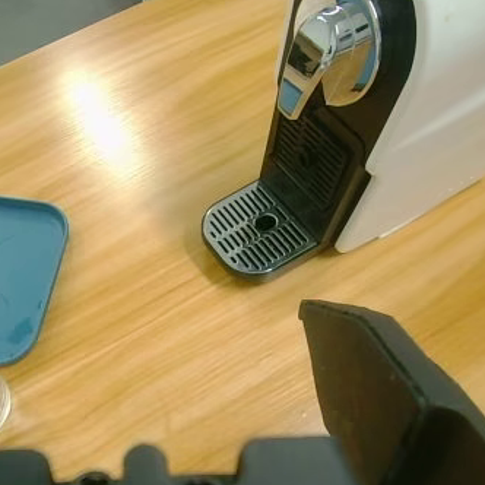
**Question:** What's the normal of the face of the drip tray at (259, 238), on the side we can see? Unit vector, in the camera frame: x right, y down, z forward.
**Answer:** x=0.13, y=-0.58, z=-0.80

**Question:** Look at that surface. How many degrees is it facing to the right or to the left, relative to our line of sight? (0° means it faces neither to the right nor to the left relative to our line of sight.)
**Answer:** 11° right

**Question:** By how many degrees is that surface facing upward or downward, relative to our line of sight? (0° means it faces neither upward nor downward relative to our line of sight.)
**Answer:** 36° up

